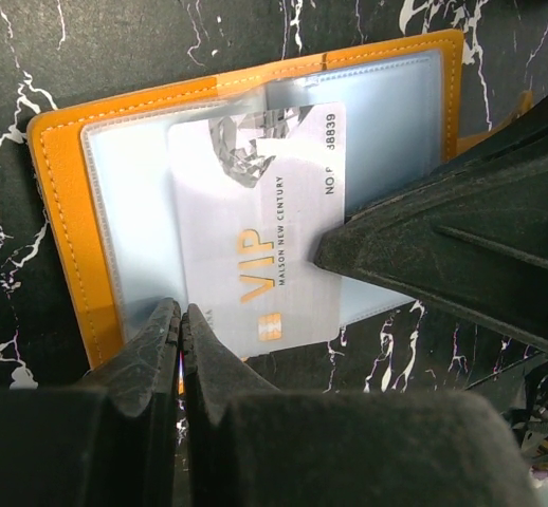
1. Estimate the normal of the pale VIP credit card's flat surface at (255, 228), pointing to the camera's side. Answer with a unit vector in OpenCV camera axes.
[0.51, 0.31, -0.80]
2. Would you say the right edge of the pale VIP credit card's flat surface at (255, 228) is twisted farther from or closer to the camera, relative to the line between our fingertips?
farther
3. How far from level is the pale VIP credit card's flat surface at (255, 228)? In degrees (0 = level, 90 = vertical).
8 degrees
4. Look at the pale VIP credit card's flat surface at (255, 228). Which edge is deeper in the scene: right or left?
right
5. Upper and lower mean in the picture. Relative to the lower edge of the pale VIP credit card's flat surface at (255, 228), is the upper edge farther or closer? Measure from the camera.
closer
